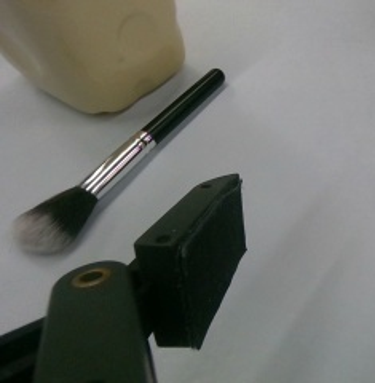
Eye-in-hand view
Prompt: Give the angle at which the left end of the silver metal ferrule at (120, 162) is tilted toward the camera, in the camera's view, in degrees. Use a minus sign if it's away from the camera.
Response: 15

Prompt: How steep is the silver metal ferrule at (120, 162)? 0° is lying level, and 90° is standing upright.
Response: 2 degrees.

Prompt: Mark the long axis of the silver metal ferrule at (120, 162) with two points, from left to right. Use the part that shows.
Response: (89, 191) and (149, 134)

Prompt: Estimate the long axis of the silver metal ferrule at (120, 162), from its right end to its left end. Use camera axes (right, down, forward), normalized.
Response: [-0.60, 0.75, -0.30]

